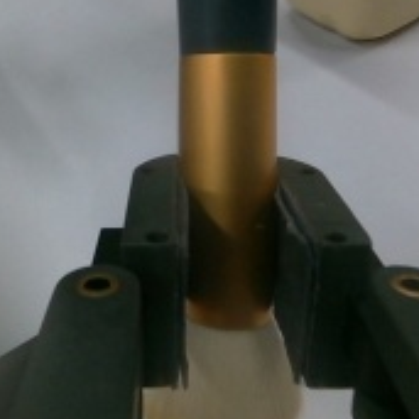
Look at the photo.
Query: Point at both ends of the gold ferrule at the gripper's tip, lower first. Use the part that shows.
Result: (x=236, y=327) and (x=227, y=53)
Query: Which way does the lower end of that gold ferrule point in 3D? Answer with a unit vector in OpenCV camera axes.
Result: [0.04, 0.96, 0.28]
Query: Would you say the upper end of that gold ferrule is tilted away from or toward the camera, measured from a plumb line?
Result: away
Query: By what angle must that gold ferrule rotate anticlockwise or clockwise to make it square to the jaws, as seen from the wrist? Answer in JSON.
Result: {"turn": "clockwise", "degrees": 3}
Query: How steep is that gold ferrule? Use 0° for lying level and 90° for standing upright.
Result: 56°
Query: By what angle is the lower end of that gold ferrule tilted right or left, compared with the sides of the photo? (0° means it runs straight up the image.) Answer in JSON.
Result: {"direction": "right", "degrees": 2}
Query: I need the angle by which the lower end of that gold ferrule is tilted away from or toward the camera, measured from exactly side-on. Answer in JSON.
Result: {"direction": "away", "degrees": 15}
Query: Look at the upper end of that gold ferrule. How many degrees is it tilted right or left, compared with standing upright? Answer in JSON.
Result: {"direction": "right", "degrees": 12}
